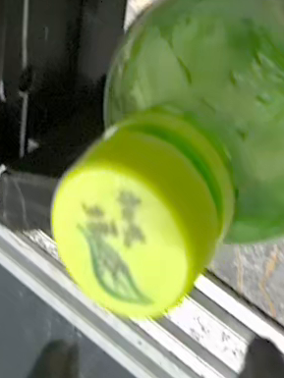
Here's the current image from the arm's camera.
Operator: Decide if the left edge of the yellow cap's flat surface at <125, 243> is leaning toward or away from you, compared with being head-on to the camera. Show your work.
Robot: Normal (right, down, forward): x=-0.41, y=0.37, z=-0.83
Result: Away.
